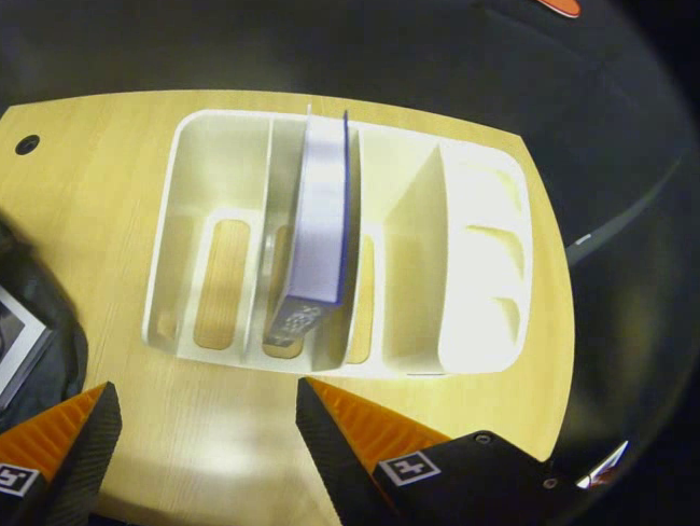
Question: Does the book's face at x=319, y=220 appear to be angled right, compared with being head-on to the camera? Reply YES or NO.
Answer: YES

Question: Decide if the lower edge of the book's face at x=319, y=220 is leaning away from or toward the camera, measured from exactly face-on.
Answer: Toward.

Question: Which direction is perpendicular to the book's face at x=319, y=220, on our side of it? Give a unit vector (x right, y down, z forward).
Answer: [0.26, -0.36, -0.90]

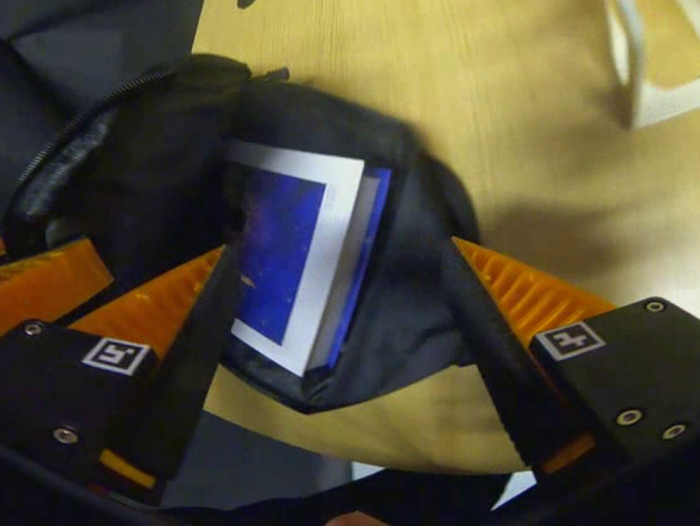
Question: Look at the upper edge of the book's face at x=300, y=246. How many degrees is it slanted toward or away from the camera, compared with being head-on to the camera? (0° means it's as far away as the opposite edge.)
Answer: 1 degree toward.

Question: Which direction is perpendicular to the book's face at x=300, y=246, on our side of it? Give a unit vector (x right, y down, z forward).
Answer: [-0.58, 0.07, -0.81]

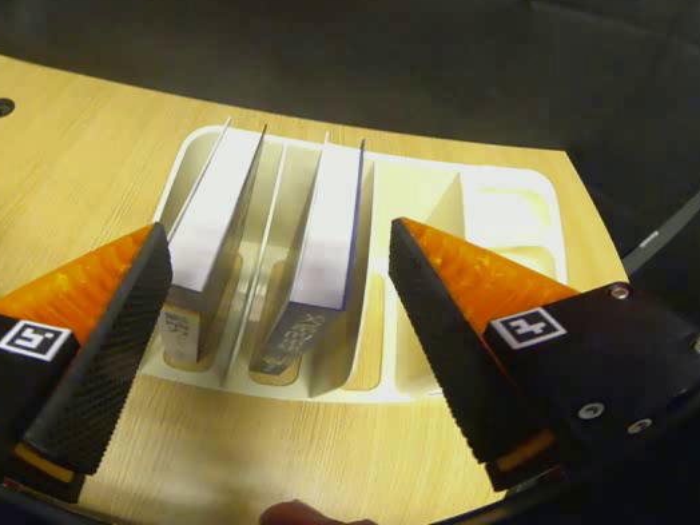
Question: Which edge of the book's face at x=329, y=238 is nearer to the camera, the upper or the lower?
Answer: Lower.

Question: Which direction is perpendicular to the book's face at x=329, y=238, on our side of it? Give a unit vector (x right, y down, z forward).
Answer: [0.23, -0.51, -0.83]

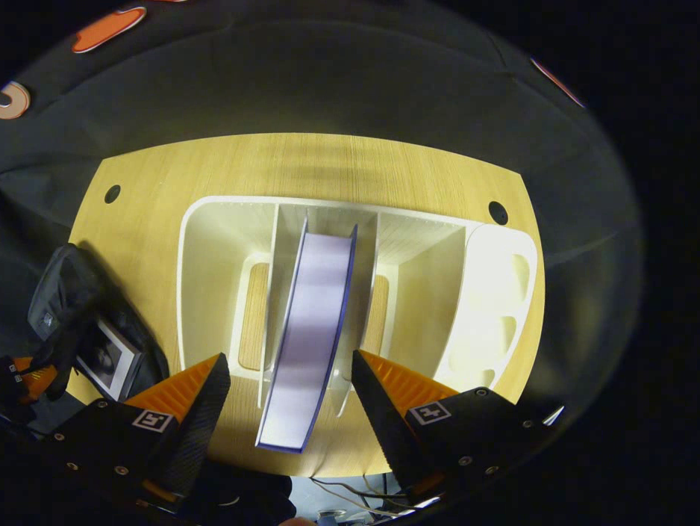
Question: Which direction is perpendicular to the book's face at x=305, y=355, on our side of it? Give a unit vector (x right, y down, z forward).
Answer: [0.16, -0.18, -0.97]

